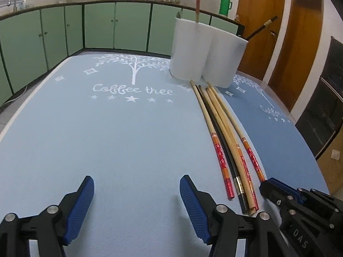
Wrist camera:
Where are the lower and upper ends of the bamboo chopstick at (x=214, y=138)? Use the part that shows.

(x=231, y=199) and (x=191, y=80)

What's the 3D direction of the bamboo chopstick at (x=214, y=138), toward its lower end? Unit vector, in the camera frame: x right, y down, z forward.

[0.09, 0.69, -0.72]

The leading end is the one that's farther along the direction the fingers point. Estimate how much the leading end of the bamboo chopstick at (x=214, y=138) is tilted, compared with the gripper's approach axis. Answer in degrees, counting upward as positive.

31

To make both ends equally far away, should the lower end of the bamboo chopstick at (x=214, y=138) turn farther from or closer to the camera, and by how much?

turn it 46 degrees farther from the camera

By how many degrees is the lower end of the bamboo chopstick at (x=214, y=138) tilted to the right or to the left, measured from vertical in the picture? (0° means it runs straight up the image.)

19 degrees right

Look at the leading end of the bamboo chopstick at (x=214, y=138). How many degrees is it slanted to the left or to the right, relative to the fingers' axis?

5 degrees right

